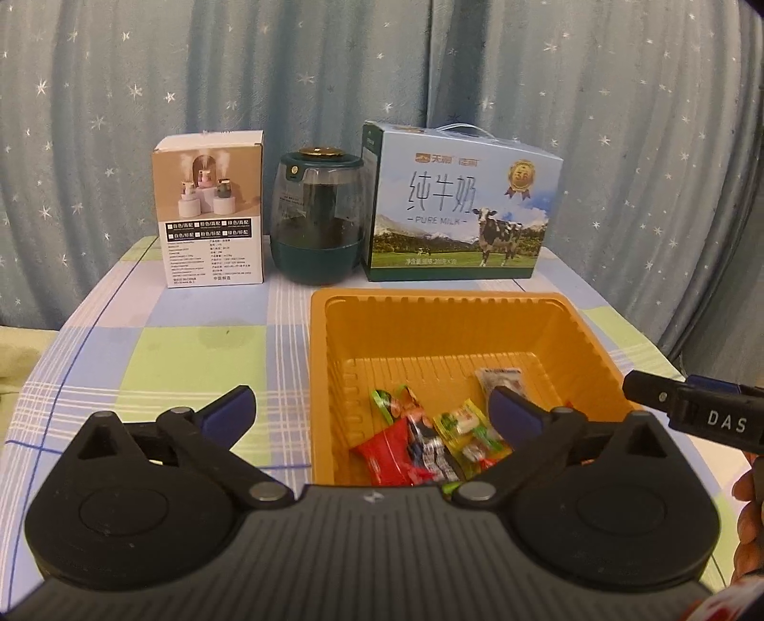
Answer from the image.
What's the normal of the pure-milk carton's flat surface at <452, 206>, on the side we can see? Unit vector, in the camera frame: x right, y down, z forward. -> (0.23, 0.55, -0.81)
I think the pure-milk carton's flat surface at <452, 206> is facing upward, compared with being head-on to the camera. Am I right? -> no
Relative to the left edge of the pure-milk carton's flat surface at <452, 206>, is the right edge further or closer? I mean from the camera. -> further
